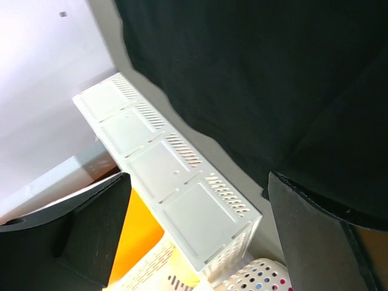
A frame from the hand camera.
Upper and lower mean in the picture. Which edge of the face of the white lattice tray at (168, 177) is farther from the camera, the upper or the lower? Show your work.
Normal (right, down, forward): [-0.09, -0.56, -0.82]
Result: the upper edge
